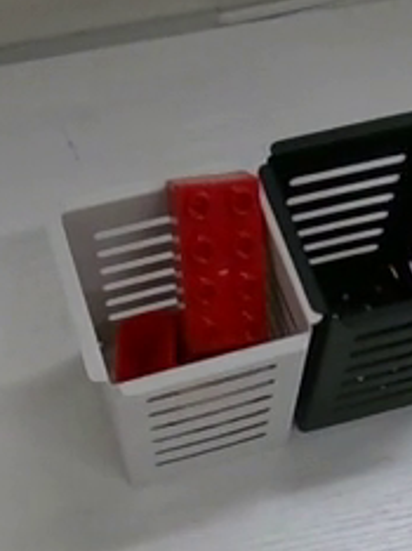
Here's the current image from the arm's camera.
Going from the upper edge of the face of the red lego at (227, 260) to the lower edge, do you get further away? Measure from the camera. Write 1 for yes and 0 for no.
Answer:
1
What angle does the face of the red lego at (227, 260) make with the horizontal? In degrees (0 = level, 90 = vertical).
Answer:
46 deg
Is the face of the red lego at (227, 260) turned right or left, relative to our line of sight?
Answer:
right
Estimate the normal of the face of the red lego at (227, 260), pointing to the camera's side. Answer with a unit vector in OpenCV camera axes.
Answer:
x=0.14, y=0.21, z=-0.97
